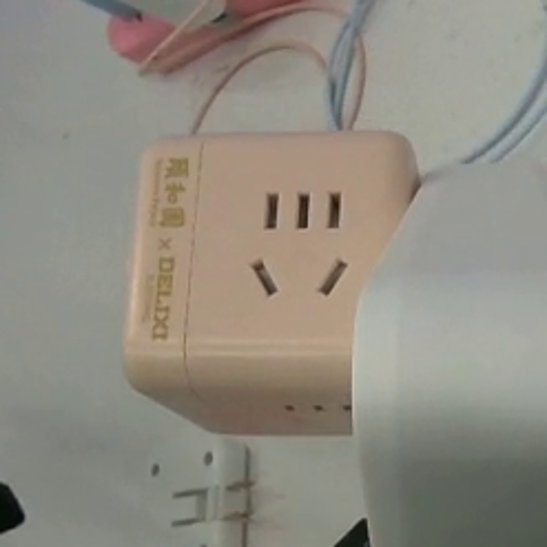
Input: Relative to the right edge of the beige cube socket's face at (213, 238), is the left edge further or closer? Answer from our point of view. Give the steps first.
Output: Normal (right, down, forward): [-0.30, -0.38, -0.88]
Result: Further
